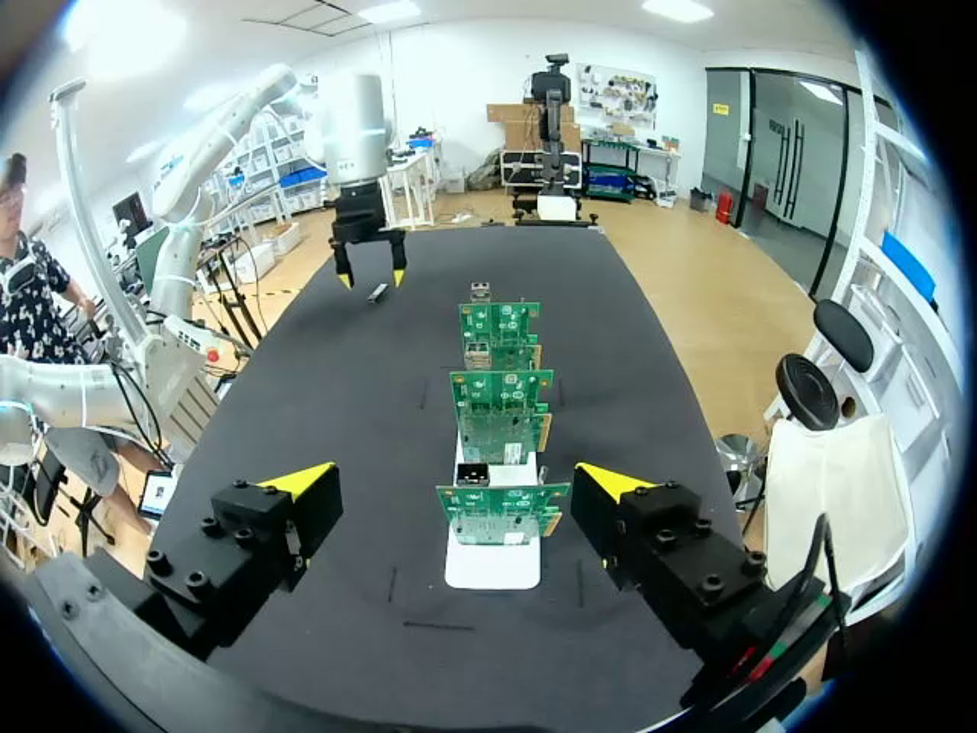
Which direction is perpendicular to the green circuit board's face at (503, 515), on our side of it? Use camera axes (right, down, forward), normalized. x=-0.01, y=0.71, z=-0.70
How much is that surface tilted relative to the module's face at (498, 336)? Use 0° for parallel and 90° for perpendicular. 1 degree.
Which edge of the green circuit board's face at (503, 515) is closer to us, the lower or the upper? Upper.
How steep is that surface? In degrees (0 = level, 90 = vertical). 90 degrees.
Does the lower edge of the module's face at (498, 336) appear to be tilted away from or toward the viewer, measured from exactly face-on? Away.
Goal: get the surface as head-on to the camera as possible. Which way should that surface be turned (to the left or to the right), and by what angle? Turn it left by 2 degrees.
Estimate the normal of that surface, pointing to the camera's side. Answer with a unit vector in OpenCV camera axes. x=0.00, y=0.70, z=-0.71
